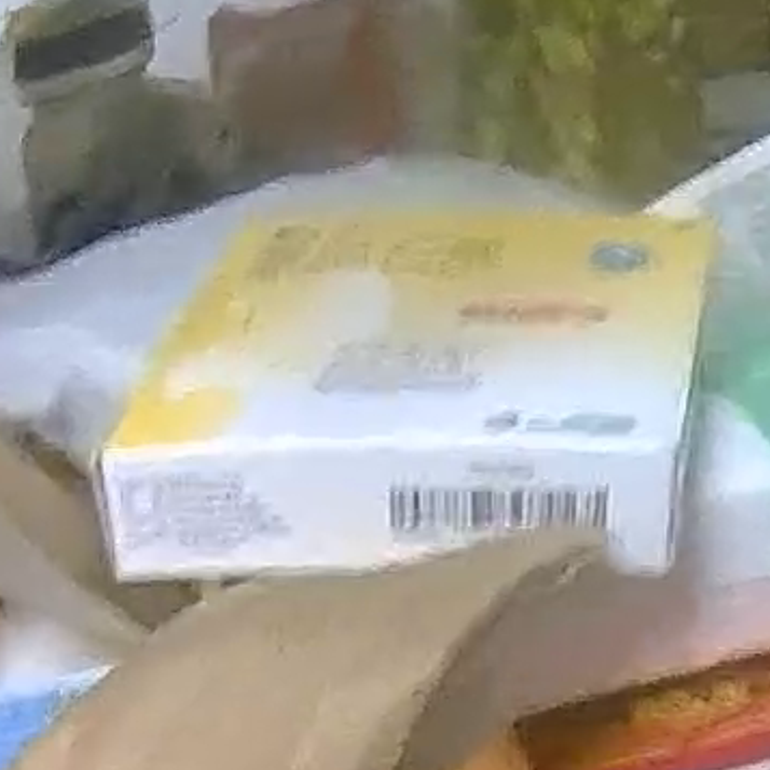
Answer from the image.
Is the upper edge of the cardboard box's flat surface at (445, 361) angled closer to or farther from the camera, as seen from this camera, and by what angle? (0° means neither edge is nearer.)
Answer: farther from the camera by 60°
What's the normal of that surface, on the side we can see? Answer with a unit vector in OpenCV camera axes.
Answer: [-0.07, -0.86, -0.50]
